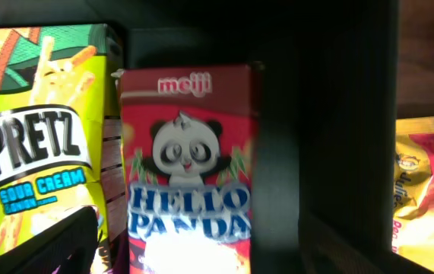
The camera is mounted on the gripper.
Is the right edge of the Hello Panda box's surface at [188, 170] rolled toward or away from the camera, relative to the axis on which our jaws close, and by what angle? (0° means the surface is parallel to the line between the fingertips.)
0 degrees
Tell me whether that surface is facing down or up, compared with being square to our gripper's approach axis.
up
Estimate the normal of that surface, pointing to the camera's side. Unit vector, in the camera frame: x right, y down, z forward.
x=0.08, y=0.01, z=-1.00
